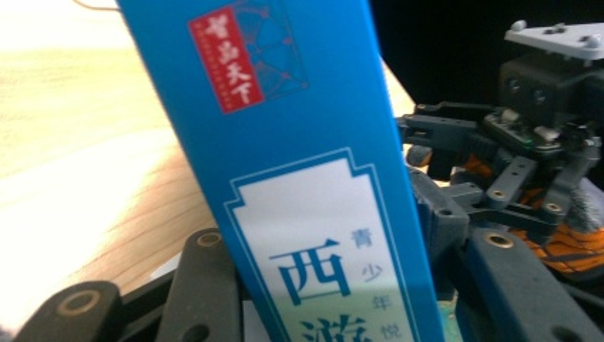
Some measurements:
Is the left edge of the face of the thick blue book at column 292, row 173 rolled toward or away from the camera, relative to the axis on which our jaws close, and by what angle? Away from the camera by 1°.
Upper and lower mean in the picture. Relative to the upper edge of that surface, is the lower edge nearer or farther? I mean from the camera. Farther.
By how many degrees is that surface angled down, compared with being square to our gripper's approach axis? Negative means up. 1
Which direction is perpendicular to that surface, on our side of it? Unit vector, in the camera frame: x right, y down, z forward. (-0.02, 0.33, -0.94)
